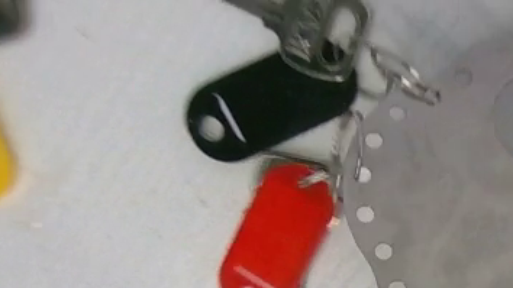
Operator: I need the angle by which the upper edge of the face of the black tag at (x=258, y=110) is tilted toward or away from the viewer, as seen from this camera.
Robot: 2 degrees away
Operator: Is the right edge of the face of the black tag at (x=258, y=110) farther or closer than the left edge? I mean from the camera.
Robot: Closer
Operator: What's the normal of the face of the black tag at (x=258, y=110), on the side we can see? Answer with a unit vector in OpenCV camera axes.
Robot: (-0.32, 0.01, -0.95)
